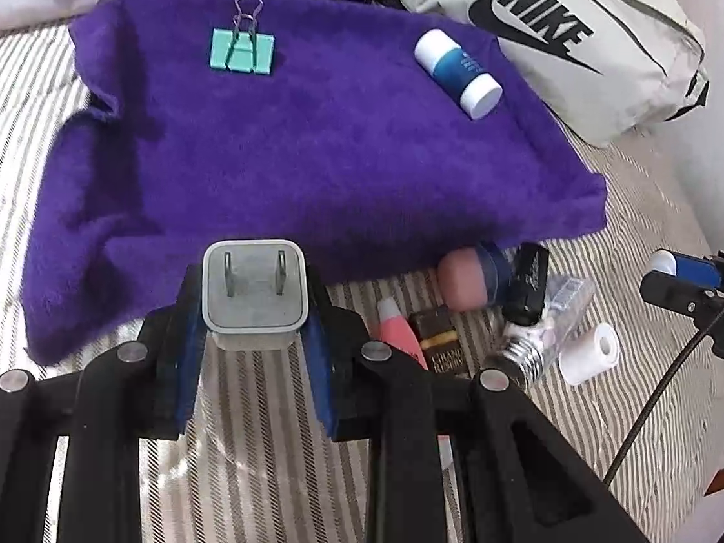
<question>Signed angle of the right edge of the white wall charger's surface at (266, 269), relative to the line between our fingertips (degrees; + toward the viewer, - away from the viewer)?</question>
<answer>-1</answer>
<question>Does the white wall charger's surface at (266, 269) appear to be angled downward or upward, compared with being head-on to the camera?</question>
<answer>Up.</answer>
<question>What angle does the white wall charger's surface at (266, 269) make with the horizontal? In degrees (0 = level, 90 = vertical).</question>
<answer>5°.</answer>
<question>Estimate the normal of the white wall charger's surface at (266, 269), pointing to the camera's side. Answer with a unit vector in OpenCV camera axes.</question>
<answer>[0.27, -0.36, -0.89]</answer>
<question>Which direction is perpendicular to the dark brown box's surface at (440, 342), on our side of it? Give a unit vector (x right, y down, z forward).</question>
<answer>[0.33, -0.45, -0.83]</answer>
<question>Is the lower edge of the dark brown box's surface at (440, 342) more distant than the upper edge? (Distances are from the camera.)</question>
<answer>No.</answer>
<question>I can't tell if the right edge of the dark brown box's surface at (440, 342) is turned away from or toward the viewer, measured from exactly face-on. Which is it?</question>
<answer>Away.</answer>
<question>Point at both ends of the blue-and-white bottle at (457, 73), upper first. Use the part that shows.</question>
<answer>(420, 37) and (492, 110)</answer>
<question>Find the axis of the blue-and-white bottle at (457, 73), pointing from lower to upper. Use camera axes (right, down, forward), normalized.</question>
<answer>[-0.51, -0.84, 0.18]</answer>
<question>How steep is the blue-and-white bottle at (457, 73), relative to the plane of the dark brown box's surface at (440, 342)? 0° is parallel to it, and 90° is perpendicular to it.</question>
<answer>4°.</answer>
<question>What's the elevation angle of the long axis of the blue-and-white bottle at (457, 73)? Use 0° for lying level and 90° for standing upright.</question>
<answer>1°.</answer>
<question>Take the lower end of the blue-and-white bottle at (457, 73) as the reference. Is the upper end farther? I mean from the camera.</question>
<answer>Yes.</answer>
